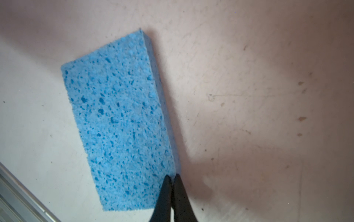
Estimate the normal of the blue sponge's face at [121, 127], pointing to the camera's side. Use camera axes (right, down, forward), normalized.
x=-0.16, y=0.13, z=-0.98

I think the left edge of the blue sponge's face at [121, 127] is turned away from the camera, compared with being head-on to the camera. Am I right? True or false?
True.

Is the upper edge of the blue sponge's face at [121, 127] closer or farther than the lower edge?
Closer.

